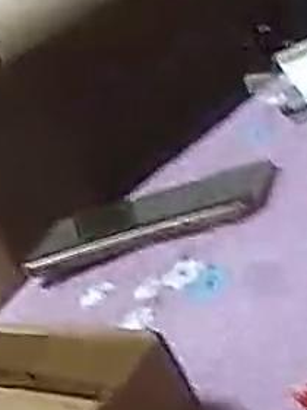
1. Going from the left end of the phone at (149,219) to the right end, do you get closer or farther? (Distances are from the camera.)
closer
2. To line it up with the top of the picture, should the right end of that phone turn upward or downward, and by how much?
turn it 17 deg down
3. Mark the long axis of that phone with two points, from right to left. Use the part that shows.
(280,181) and (21,262)
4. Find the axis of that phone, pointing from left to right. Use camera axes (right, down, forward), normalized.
[0.87, -0.25, -0.41]
